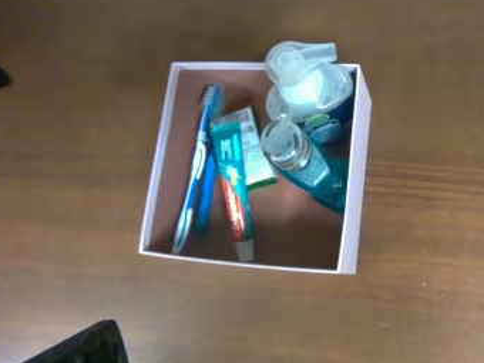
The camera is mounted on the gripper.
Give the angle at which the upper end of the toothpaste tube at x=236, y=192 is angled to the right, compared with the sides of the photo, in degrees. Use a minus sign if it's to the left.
-10
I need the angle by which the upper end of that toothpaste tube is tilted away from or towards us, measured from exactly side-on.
Towards by 4 degrees.
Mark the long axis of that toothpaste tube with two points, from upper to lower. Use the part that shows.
x=224, y=123 and x=247, y=261
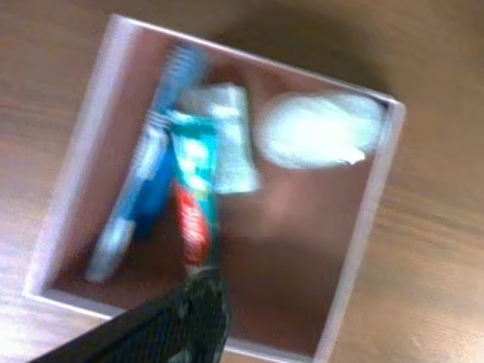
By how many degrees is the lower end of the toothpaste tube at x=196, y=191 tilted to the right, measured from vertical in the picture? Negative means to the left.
2
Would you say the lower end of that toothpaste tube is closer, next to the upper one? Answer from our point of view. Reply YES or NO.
NO
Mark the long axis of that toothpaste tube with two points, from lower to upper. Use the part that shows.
x=199, y=272 and x=194, y=111
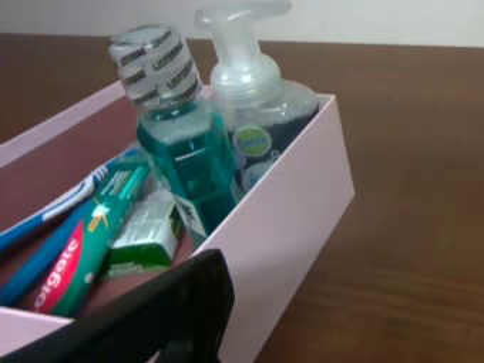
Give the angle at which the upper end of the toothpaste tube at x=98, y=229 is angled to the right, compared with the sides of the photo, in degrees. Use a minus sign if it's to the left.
29
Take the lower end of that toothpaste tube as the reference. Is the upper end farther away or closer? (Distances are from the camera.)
Farther away.
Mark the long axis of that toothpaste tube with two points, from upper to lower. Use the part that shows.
x=137, y=156 and x=51, y=314
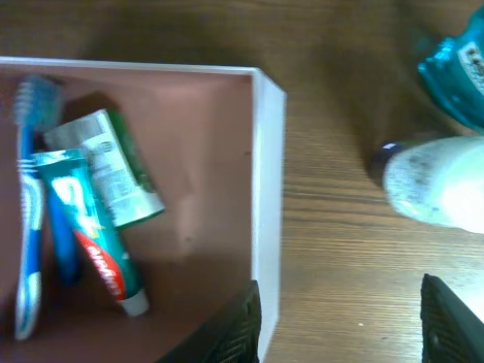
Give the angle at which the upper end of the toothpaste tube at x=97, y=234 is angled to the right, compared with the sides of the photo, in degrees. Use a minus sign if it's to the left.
-30
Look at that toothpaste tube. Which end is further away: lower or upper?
Lower.
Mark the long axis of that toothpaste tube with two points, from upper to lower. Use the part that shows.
x=49, y=149 and x=142, y=313
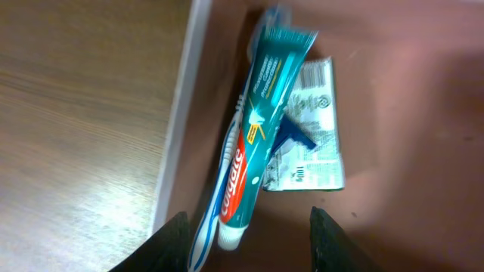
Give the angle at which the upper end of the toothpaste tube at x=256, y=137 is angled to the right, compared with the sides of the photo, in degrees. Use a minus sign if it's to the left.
16
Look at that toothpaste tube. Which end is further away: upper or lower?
Lower.
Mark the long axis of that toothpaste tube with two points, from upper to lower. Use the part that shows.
x=288, y=25 and x=224, y=249
